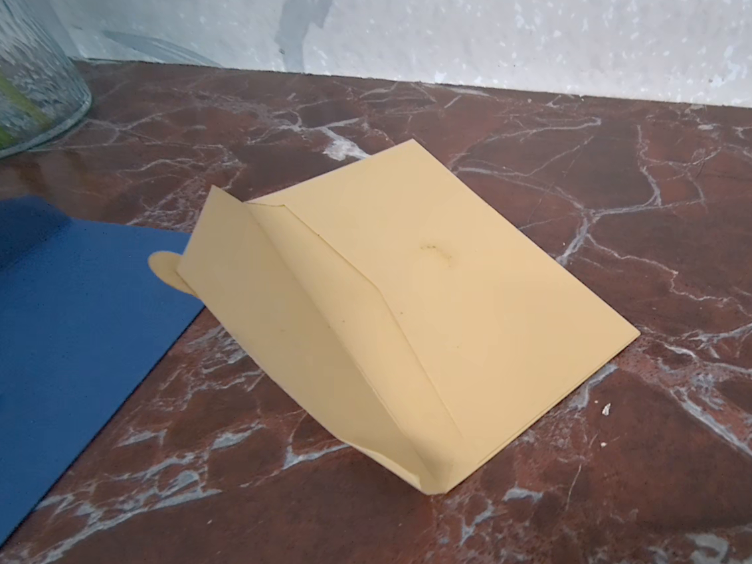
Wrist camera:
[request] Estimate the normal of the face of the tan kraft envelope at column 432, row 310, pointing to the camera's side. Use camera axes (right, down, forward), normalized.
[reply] x=-0.27, y=-0.71, z=-0.65
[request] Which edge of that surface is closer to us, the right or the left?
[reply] Right.
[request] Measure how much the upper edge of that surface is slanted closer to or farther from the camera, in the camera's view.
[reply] Farther by 43°.
